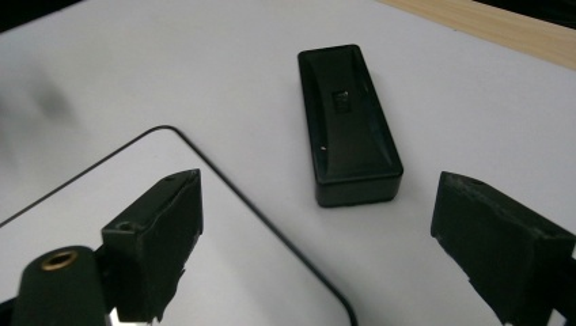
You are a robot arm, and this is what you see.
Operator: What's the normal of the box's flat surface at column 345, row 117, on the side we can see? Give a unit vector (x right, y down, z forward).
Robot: x=-0.10, y=-0.56, z=-0.82
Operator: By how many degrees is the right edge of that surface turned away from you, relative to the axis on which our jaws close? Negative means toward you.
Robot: -7
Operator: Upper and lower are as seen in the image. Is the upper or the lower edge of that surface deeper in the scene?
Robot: The upper edge.
